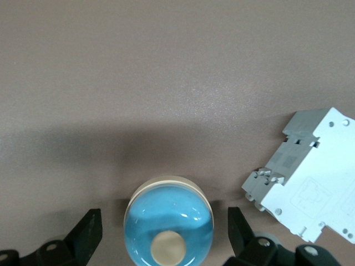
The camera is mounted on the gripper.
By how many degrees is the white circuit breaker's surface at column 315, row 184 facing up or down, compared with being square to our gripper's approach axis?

Up by 4°.

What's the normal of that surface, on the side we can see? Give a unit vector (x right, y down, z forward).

(0.04, 0.05, -1.00)

